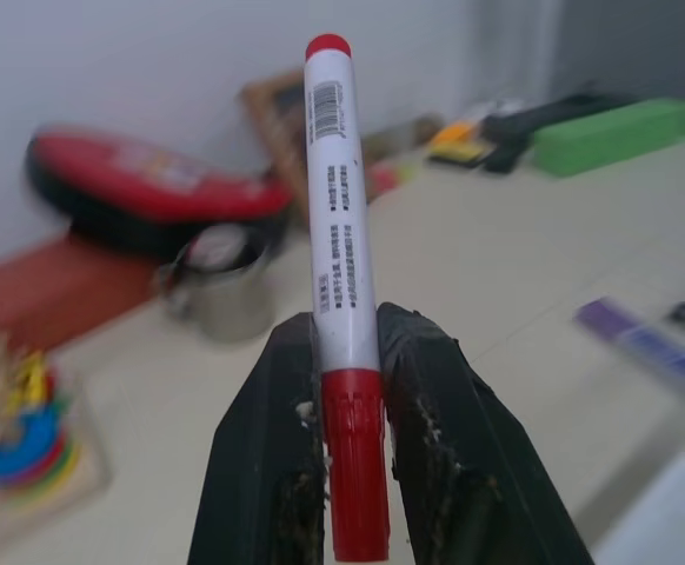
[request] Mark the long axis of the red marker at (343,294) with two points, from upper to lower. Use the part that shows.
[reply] (325,34) and (361,561)
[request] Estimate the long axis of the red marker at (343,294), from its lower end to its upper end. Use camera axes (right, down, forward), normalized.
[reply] x=-0.06, y=-0.90, z=0.42
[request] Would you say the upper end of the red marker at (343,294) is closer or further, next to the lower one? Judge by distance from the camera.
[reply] Further.
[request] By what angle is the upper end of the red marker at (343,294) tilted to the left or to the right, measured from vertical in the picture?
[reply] Left by 4 deg.
